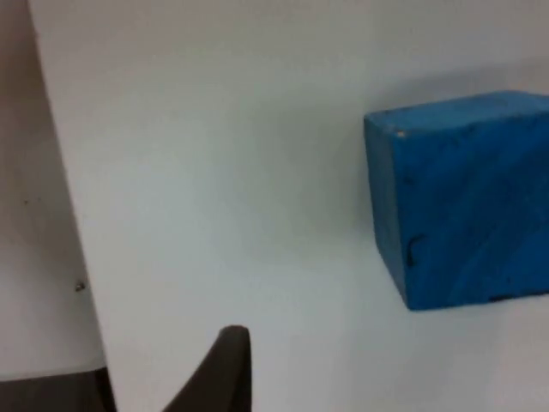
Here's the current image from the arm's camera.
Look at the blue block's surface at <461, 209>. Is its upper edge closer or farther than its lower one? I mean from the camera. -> Closer.
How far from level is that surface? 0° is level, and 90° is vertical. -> 3°.
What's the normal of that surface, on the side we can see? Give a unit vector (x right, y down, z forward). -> x=-0.05, y=0.30, z=-0.95
